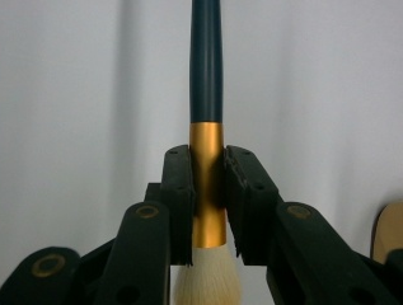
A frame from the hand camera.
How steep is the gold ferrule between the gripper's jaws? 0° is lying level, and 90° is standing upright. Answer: 3 deg
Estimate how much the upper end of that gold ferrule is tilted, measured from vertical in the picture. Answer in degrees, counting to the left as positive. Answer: 1
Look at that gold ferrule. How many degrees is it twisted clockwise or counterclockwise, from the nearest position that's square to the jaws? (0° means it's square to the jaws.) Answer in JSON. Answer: {"direction": "CCW", "degrees": 2}
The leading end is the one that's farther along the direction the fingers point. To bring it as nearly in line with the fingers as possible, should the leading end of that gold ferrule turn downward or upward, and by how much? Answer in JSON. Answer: {"turn": "down", "degrees": 75}
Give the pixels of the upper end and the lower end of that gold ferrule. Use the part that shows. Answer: x=206, y=122 and x=209, y=247
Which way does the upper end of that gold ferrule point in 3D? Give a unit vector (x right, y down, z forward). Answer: (-0.03, -1.00, -0.05)
